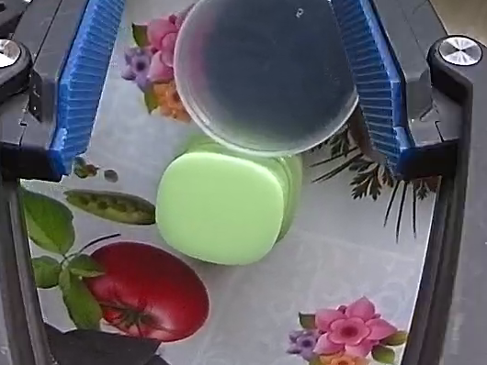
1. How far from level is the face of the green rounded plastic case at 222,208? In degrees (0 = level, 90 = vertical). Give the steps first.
Normal (right, down, forward): [-0.19, 0.30, -0.93]
Up: [-0.19, 0.30, -0.93]
Result: 0 degrees
